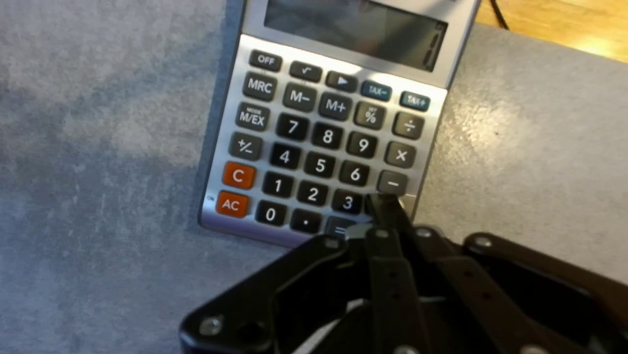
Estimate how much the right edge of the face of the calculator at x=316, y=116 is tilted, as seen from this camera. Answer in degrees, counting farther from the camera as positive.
3
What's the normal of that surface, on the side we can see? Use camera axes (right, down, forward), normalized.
(0.05, 0.08, -1.00)
